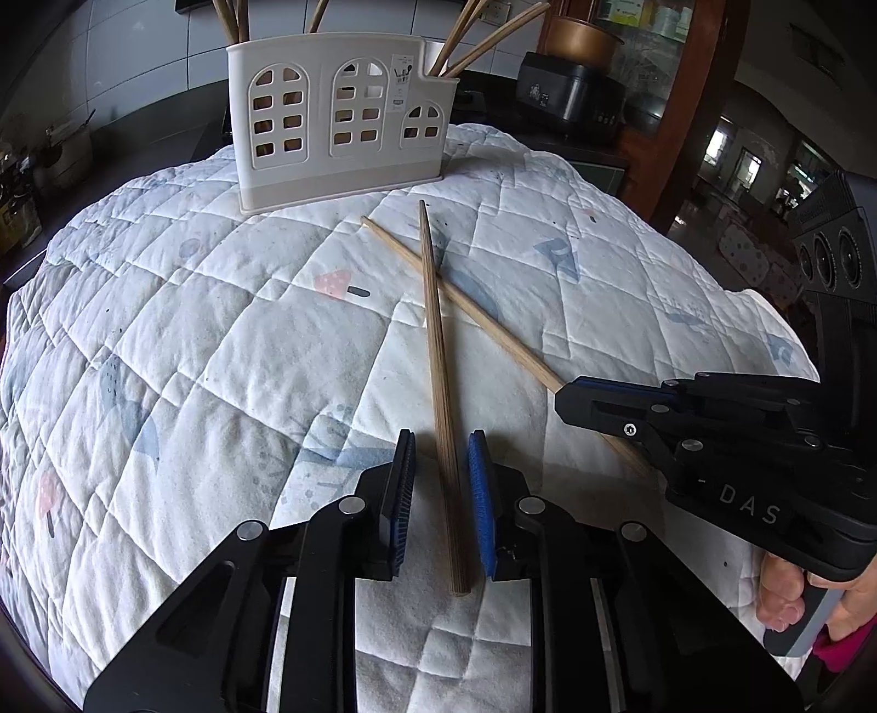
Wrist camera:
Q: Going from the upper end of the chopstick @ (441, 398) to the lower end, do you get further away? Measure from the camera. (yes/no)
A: No
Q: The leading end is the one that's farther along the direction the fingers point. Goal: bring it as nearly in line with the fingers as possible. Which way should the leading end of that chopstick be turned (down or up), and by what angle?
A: Turn it 37 degrees down
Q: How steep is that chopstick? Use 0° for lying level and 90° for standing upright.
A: 1 degree
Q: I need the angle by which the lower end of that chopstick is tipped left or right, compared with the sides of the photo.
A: 6 degrees right
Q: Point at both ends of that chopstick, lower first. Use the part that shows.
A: (461, 595) and (422, 200)
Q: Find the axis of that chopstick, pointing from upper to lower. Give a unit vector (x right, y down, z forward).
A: (0.08, 0.79, -0.60)
